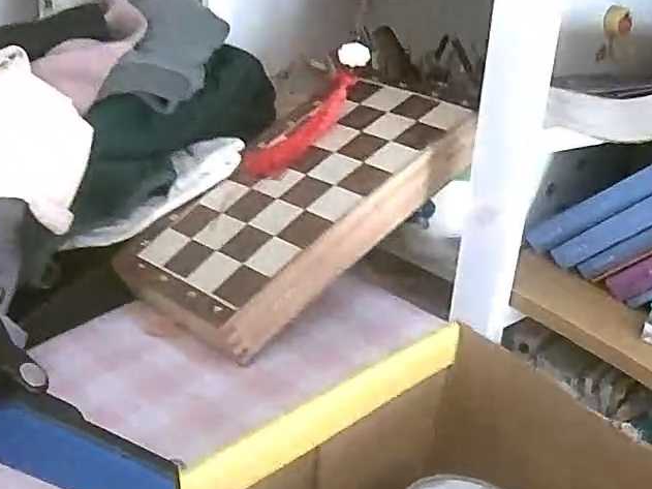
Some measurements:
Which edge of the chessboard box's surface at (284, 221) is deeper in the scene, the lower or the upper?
Upper
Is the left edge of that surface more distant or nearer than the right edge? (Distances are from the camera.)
More distant
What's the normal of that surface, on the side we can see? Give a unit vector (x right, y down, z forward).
x=-0.27, y=-0.70, z=-0.66
